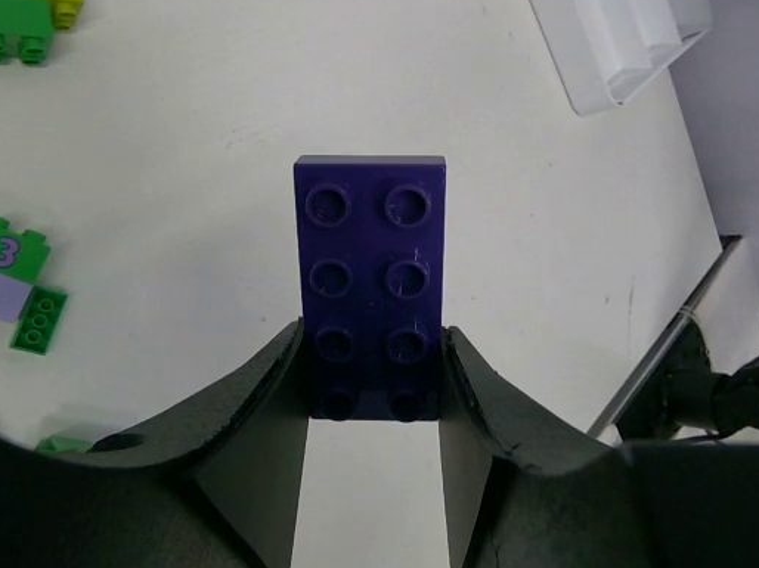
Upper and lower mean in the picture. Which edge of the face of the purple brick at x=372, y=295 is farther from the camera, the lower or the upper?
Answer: lower
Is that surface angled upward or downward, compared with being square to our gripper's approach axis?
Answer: up
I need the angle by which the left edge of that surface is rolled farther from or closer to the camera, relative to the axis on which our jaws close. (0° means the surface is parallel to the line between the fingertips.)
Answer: 0°
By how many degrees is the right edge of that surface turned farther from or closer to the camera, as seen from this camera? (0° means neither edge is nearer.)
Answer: closer by 4°
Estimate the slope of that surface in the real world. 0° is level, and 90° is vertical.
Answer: 44°
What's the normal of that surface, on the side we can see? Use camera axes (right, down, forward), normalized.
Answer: [-0.05, 0.38, -0.92]
